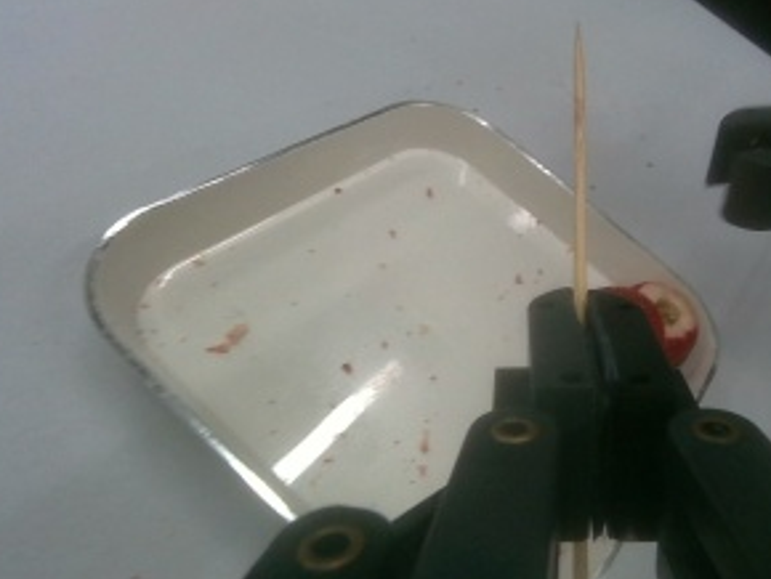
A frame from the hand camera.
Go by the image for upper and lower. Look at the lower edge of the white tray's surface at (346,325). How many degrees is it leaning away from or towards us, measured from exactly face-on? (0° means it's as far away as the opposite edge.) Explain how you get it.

Normal (right, down, forward): x=0.18, y=-0.58, z=-0.79
Result: towards us by 32°

